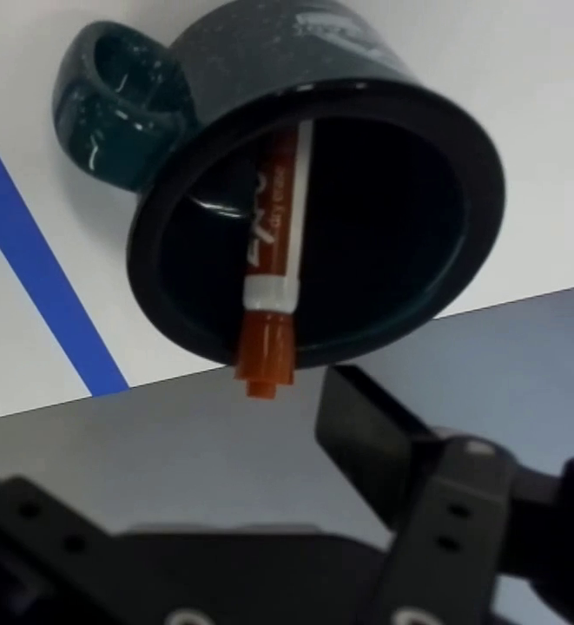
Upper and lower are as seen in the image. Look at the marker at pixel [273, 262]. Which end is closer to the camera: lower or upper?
Lower.
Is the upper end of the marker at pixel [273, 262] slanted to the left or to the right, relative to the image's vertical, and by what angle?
6 degrees right.
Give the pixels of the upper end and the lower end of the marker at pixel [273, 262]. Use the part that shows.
[288, 121] and [259, 398]
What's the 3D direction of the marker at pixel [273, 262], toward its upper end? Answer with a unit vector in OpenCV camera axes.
x=0.10, y=-0.99, z=0.10
